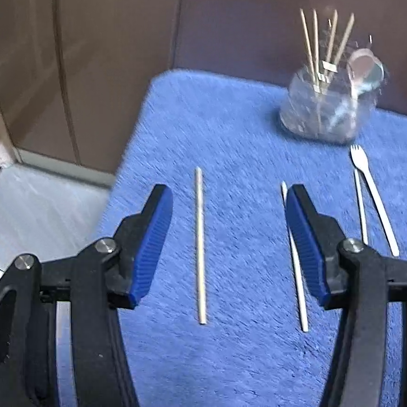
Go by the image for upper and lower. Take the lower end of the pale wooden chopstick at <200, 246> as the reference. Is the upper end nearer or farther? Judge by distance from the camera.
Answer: farther
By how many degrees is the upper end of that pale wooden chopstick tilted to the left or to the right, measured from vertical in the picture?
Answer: 1 deg to the left
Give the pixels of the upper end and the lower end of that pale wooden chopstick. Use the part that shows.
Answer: <199, 167> and <203, 324>
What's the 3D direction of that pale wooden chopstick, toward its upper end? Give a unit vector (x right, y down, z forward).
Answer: x=-0.01, y=-0.83, z=0.56
